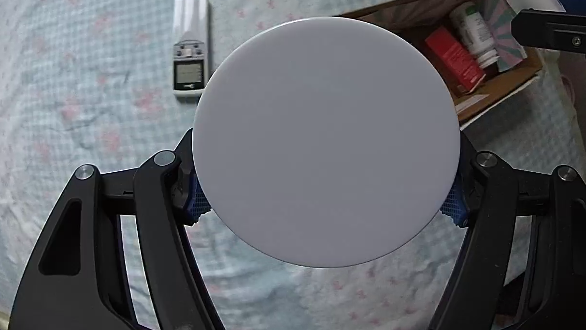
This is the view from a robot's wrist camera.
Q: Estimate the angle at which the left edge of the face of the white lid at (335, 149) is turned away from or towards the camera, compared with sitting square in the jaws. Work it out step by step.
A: Normal (right, down, forward): x=-0.08, y=0.22, z=-0.97
Line between the fingertips: x=1.00, y=0.03, z=-0.09
Result: Towards by 1°
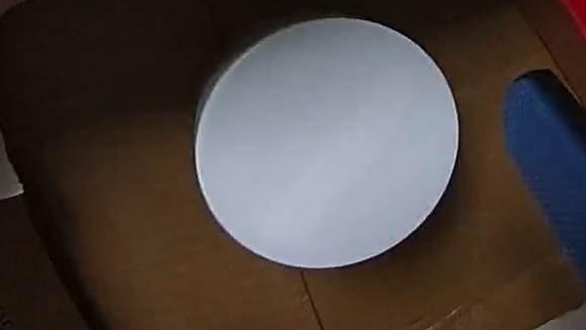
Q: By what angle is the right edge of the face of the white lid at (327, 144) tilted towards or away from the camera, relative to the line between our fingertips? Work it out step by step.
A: Normal (right, down, forward): x=0.14, y=0.31, z=-0.94
Line between the fingertips: x=1.00, y=-0.02, z=0.09
Result: Away by 3°
